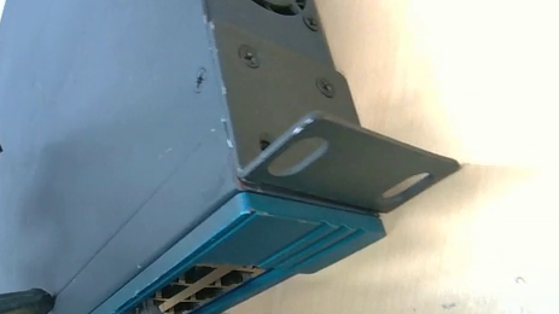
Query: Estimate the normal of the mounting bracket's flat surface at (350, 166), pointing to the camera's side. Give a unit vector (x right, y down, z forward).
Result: (0.25, 0.80, -0.55)
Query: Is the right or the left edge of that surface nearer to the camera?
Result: the left edge
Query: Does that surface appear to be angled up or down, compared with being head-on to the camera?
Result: down
